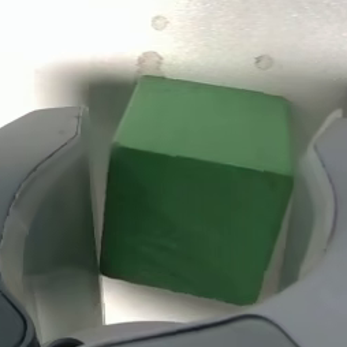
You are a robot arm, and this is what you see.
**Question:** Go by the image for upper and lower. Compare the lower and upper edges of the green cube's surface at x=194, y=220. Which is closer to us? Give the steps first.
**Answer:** Normal (right, down, forward): x=-0.11, y=0.42, z=-0.90
Result: Upper

